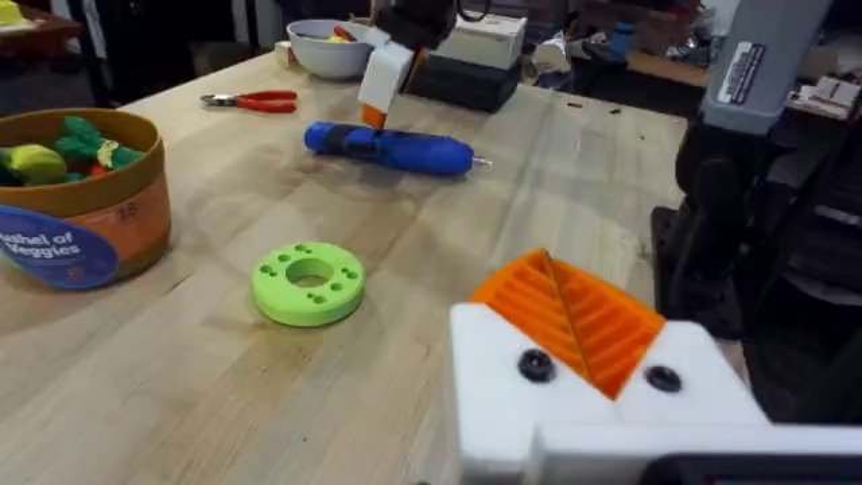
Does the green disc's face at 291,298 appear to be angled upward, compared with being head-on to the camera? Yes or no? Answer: Yes
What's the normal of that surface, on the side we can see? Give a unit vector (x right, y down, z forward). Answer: (0.11, -0.80, -0.59)
